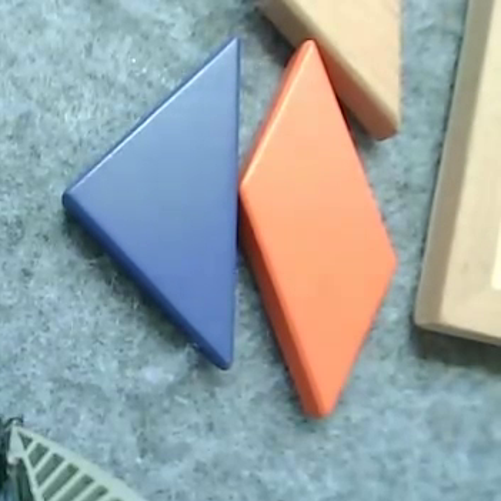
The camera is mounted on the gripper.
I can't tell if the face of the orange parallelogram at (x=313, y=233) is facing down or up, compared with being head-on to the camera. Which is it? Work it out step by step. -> Normal (right, down, forward): x=0.37, y=-0.15, z=-0.92
Result: up
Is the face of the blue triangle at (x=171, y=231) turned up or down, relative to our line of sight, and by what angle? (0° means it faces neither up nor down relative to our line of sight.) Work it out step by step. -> Normal (right, down, forward): x=0.35, y=-0.15, z=-0.93
Result: up by 11°
